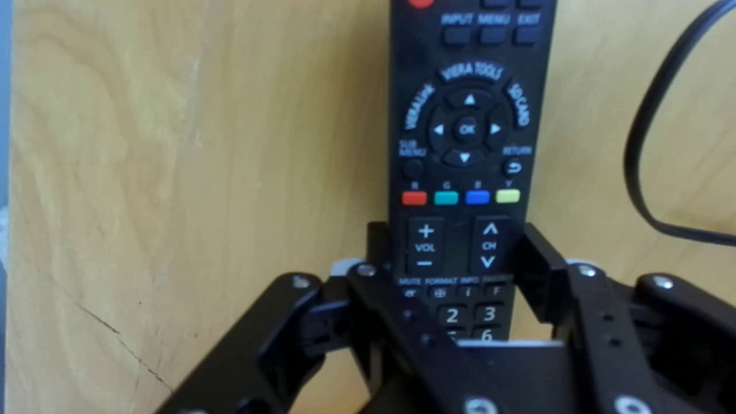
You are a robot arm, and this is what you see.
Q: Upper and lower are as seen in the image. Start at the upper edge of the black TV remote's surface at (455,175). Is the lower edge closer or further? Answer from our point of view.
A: further
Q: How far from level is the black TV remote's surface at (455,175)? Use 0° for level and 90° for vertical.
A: 6 degrees
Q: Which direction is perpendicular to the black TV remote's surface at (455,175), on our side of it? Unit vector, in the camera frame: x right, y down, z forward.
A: [0.05, 0.36, -0.93]
